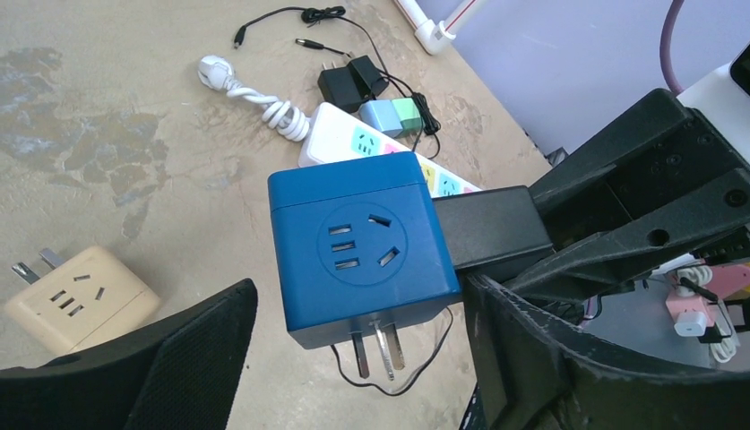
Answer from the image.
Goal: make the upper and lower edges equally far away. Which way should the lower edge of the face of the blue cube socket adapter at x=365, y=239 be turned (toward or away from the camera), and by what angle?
Turn it away from the camera by 20°
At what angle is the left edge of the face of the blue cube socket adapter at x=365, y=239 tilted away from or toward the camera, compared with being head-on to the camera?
Toward the camera by 2°
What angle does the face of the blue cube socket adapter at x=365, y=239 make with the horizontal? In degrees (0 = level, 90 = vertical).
29°
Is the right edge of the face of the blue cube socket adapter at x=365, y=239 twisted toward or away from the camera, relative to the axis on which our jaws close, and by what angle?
Away from the camera by 4°
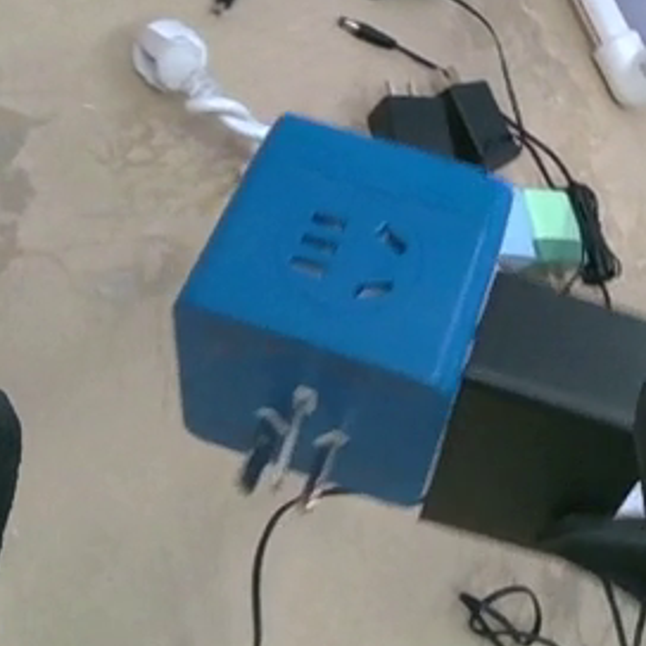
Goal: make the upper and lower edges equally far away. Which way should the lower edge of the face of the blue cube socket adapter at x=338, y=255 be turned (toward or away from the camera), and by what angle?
Turn it away from the camera by 34°
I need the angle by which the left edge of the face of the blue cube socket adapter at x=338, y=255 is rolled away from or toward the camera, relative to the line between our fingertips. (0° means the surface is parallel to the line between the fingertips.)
Toward the camera by 7°
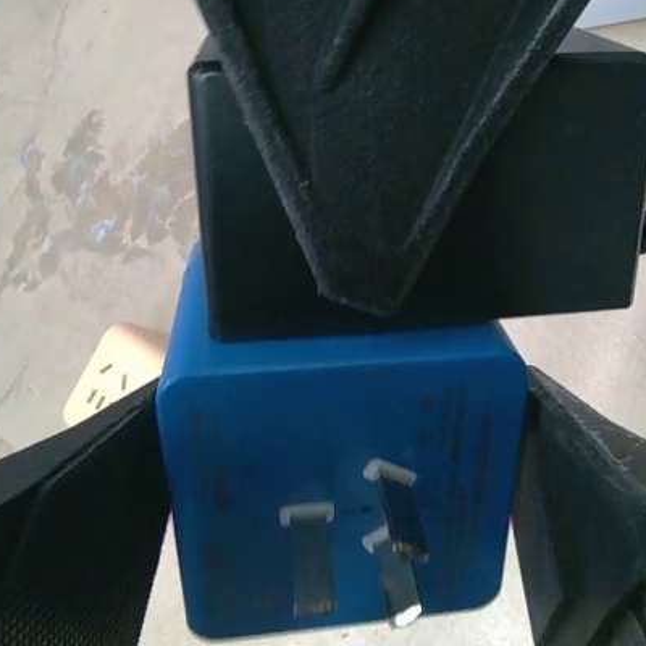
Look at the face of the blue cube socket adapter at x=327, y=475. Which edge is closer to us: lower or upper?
The upper edge
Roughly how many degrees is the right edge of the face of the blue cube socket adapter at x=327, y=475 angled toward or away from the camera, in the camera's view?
Away from the camera by 4°
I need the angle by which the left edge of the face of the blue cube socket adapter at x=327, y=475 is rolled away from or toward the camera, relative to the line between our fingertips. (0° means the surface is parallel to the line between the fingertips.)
Toward the camera by 7°
